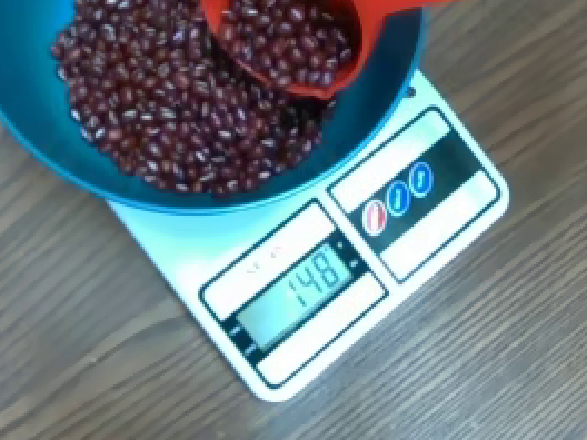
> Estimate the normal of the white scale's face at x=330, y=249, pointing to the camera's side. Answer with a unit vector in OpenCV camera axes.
x=0.15, y=-0.04, z=-0.99
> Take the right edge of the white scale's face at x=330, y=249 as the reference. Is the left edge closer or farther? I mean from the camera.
closer
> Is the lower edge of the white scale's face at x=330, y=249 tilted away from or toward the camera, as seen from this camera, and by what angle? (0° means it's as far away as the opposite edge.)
0°
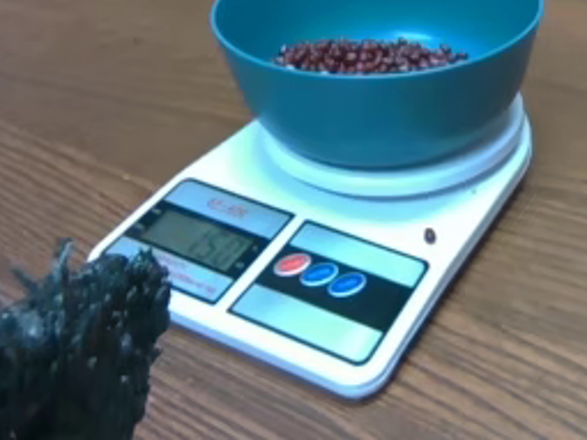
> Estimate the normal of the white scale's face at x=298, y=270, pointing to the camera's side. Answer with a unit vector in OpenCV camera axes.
x=-0.19, y=-0.70, z=-0.69
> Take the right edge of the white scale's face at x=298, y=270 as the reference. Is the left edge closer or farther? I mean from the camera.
farther
